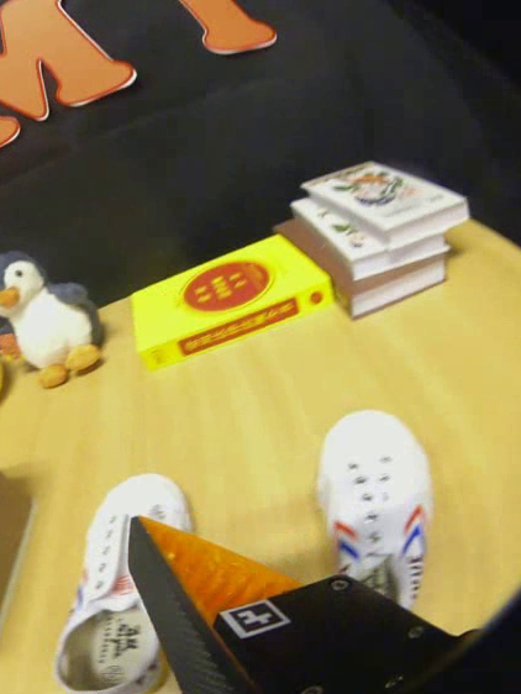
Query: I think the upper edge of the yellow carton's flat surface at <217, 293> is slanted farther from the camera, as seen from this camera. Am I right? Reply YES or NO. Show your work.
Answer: Normal (right, down, forward): x=-0.22, y=-0.75, z=-0.63
Result: YES
